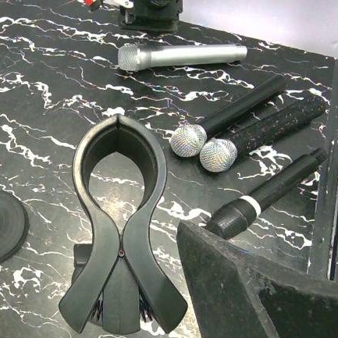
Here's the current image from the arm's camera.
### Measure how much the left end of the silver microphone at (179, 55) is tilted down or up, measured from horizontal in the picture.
Down by 3°

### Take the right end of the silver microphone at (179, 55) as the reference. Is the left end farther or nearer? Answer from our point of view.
Nearer

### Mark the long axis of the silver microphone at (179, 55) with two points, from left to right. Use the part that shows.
(118, 58) and (246, 52)

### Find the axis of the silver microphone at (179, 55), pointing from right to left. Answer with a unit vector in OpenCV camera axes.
x=-0.93, y=0.09, z=-0.35

